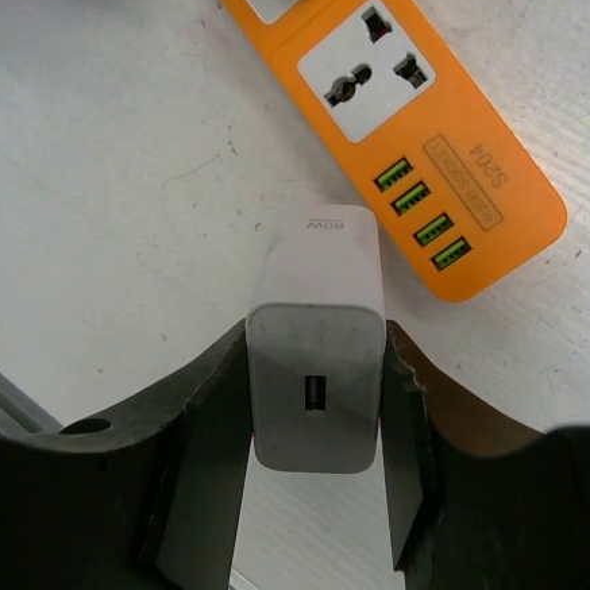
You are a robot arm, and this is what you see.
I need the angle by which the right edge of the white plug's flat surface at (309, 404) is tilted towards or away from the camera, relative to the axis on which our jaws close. 0°
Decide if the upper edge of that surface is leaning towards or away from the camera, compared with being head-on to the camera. towards the camera
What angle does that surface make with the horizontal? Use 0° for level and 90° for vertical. 24°
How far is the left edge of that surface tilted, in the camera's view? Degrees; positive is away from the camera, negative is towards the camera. 4
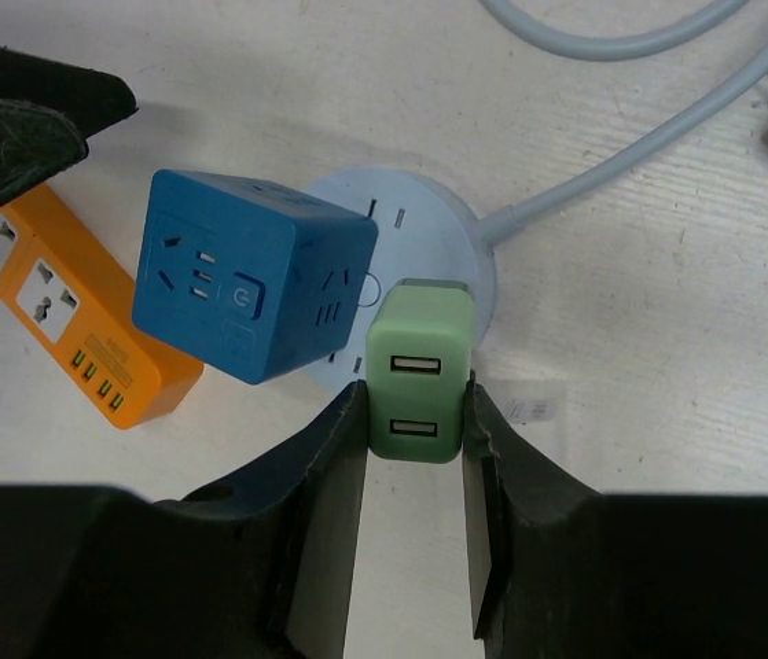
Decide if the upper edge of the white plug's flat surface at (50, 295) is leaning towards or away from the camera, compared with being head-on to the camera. towards the camera
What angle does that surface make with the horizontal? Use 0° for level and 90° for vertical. 0°
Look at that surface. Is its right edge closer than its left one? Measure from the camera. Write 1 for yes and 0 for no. 1
